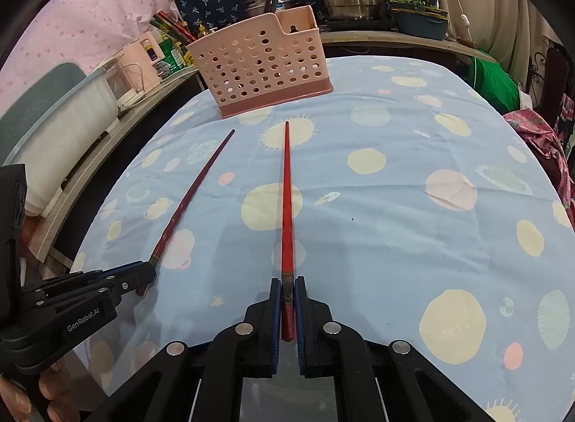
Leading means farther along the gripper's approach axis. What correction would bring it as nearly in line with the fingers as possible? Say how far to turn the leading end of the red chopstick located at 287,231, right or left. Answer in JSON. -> {"turn": "right", "degrees": 1}
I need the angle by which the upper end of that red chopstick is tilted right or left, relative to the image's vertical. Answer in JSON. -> {"direction": "none", "degrees": 0}
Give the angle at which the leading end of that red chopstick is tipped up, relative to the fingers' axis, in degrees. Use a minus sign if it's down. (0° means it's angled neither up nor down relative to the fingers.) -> 36
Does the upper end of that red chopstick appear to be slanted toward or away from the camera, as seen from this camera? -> Away
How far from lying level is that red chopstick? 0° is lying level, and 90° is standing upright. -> 5 degrees
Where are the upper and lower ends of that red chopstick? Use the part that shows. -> 286,121 and 288,342
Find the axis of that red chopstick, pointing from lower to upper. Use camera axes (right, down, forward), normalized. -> x=-0.01, y=-0.72, z=0.69
